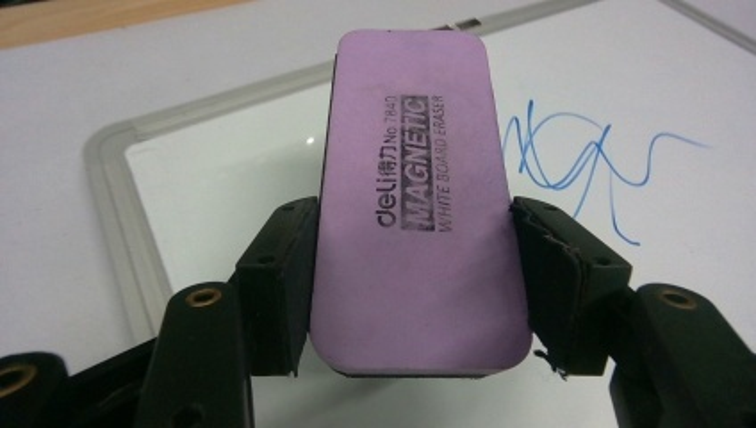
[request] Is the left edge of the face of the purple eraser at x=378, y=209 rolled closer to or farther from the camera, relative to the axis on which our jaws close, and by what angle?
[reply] 1 degree closer to the camera
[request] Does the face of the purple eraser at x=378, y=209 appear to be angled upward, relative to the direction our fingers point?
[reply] yes
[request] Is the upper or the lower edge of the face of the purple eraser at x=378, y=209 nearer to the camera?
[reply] the lower edge
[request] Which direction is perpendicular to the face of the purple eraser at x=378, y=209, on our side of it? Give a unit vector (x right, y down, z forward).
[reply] [0.02, -0.39, -0.92]
